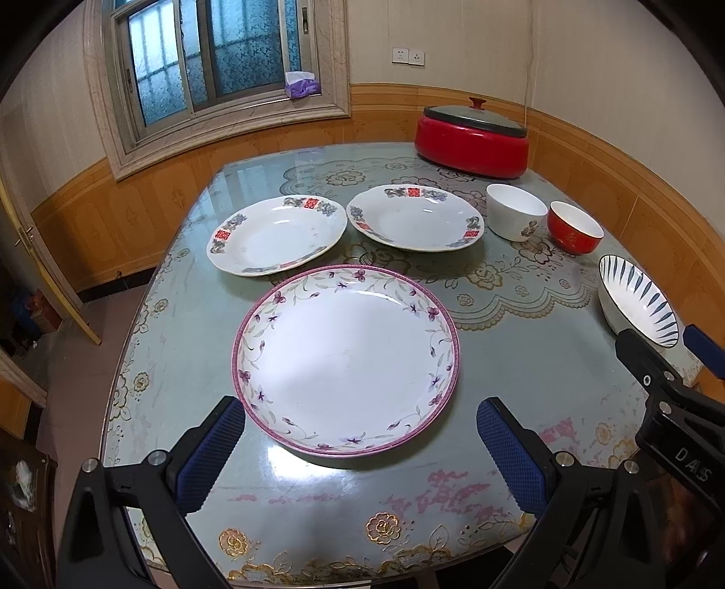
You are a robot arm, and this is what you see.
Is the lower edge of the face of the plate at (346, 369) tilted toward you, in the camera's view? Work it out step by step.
Normal (right, down, forward): [-0.03, -0.69, -0.72]
Result: Yes
